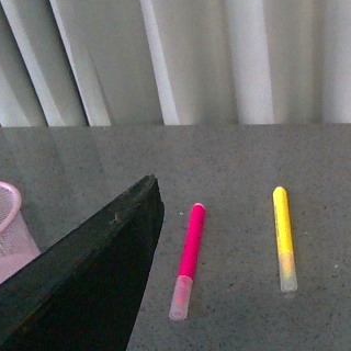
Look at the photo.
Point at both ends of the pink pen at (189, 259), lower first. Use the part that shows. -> (177, 320) and (200, 203)
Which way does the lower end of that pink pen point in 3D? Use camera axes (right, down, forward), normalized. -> x=-0.17, y=0.66, z=-0.73
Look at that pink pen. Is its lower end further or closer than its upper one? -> Closer
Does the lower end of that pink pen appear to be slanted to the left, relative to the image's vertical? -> Yes
